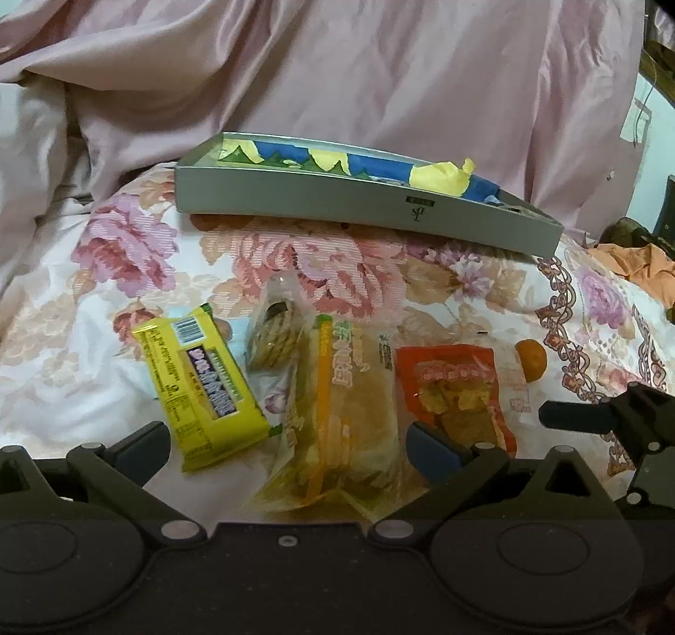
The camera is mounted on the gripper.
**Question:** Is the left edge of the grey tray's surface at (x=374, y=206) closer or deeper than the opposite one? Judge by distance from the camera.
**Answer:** closer

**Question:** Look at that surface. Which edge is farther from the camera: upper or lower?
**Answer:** lower

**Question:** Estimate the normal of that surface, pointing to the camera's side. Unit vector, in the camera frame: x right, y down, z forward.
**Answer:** (0.12, 0.67, -0.73)

